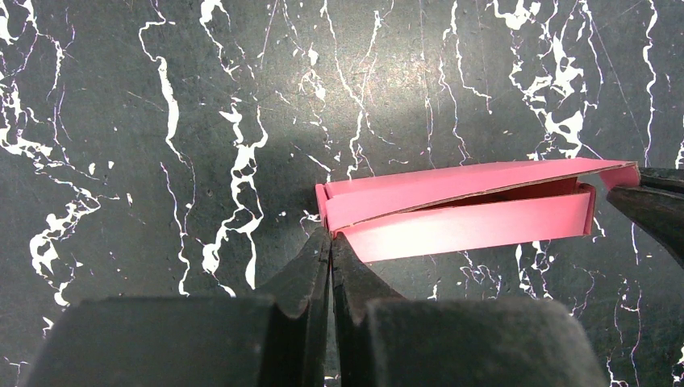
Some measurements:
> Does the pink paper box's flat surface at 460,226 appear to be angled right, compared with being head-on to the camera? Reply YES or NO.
YES
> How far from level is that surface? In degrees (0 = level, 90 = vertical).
10°
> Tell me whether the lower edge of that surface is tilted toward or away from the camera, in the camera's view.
away
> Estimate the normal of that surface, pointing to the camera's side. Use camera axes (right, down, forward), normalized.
[0.16, 0.34, -0.93]
